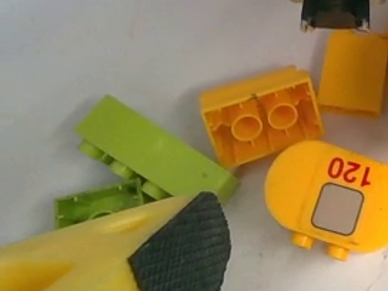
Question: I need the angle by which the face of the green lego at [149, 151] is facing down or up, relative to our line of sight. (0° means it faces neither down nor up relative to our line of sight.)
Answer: Up by 11 deg

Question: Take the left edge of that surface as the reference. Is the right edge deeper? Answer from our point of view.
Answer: No

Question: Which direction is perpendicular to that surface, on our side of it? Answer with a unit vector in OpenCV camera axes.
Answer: x=-0.20, y=-0.20, z=-0.96

